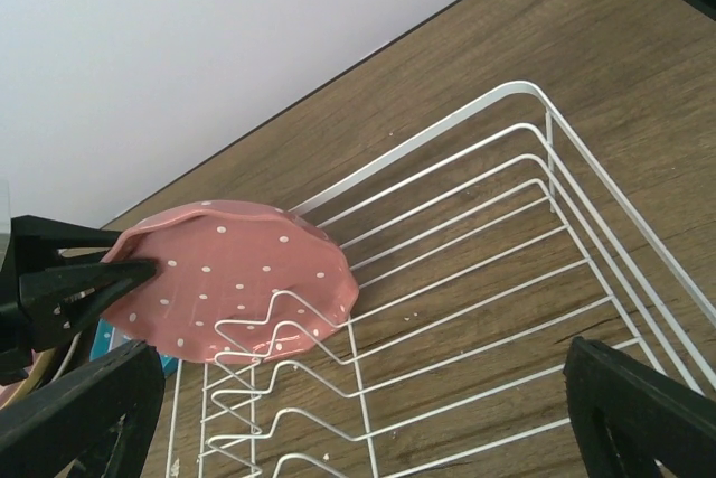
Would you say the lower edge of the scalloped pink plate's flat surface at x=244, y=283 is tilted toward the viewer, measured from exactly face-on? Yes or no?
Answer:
No.
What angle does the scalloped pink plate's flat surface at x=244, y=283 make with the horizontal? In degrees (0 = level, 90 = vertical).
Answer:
80 degrees.
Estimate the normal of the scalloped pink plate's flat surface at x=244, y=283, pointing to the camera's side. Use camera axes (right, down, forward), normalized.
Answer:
(0.09, 0.69, -0.72)
